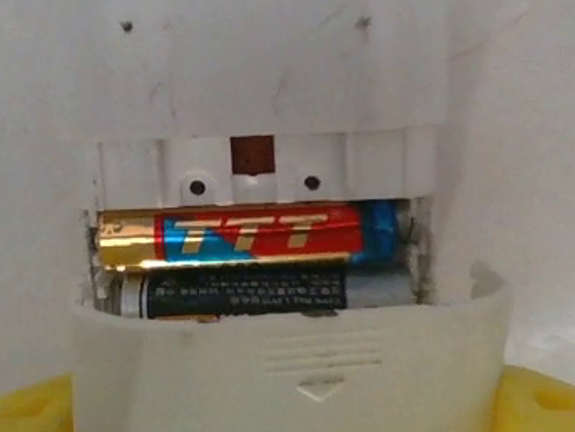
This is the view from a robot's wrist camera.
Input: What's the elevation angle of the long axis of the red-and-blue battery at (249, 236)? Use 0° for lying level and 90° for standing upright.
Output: 3 degrees
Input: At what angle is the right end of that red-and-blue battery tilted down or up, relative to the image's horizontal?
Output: 3 degrees up
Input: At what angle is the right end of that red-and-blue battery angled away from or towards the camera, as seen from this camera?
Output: 0 degrees
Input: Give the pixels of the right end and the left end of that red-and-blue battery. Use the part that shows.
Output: (400, 228) and (96, 244)
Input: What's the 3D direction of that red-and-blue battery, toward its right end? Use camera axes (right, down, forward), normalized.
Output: (1.00, -0.05, 0.07)
